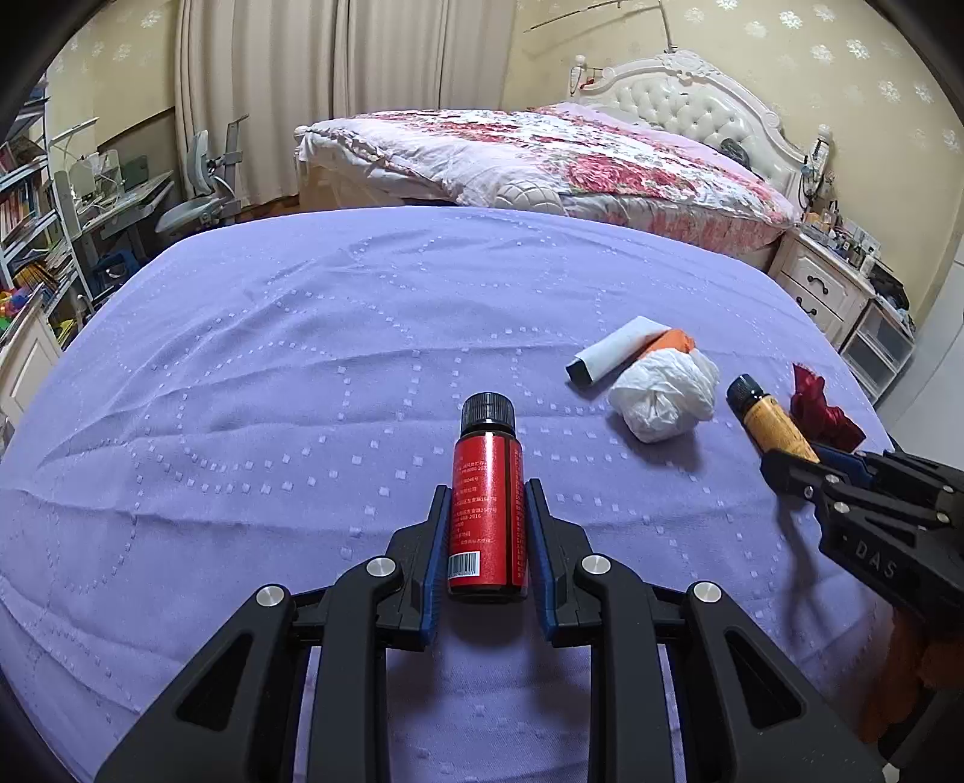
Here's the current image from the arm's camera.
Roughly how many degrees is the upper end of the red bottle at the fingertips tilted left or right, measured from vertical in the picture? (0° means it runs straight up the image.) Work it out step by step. Ends: upper (490, 392); lower (486, 602)
Result: 1 deg right
